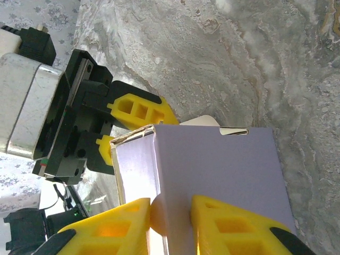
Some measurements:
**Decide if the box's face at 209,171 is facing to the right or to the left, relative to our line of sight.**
Right.

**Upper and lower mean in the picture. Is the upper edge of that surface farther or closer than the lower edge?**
Farther.

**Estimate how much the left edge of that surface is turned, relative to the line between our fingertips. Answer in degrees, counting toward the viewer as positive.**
42

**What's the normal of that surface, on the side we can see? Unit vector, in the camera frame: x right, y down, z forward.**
[0.66, -0.26, -0.71]

